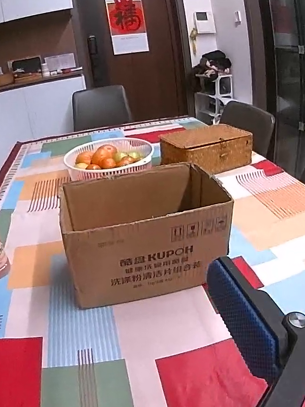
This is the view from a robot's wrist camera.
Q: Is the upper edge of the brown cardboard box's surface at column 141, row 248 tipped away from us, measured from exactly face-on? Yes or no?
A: no
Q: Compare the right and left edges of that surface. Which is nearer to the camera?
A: left
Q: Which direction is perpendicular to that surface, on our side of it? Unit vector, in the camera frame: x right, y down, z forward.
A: x=0.26, y=0.50, z=-0.83
